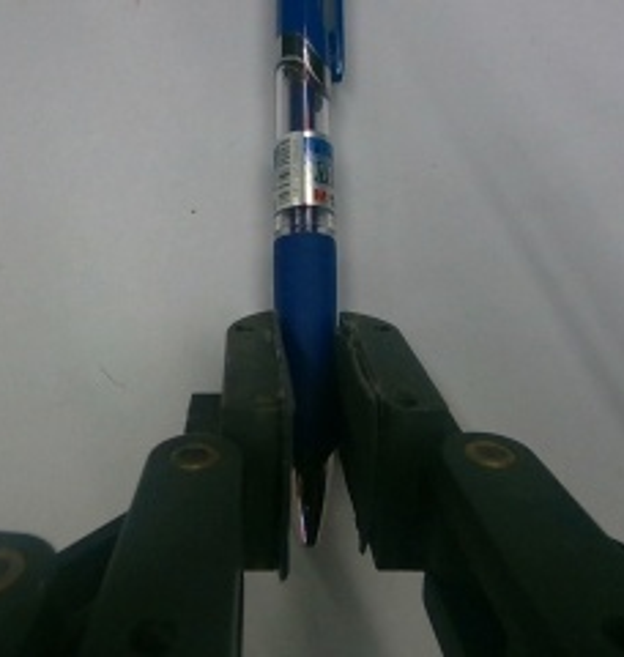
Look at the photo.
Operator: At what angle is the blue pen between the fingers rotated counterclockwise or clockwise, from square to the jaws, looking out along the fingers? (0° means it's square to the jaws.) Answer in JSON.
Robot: {"direction": "CCW", "degrees": 1}
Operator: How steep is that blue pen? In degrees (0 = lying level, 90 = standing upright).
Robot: 4°
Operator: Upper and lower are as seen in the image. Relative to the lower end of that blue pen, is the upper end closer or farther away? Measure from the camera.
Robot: Farther away
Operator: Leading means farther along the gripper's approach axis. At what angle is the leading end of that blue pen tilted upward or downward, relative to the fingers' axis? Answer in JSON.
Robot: {"direction": "up", "degrees": 63}
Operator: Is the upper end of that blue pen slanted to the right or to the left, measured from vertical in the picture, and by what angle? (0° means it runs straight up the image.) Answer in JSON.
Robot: {"direction": "left", "degrees": 2}
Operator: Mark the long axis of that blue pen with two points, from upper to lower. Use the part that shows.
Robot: <299, 0> and <314, 543>
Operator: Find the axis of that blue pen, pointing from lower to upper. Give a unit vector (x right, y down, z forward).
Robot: x=-0.03, y=-0.99, z=0.15
